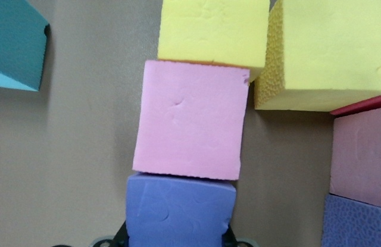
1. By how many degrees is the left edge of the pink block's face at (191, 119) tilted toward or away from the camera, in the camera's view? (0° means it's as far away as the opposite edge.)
toward by 3 deg
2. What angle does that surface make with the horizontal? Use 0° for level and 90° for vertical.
2 deg
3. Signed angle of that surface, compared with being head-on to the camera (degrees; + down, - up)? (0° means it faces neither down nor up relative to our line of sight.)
-11
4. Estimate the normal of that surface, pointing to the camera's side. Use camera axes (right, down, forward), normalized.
[0.04, -0.18, -0.98]
